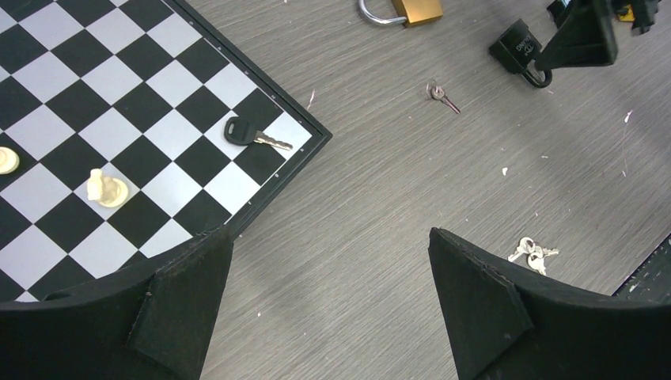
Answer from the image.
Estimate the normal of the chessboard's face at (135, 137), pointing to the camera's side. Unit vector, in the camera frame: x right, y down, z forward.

(0.22, -0.23, -0.95)

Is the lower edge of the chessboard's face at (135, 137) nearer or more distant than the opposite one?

nearer

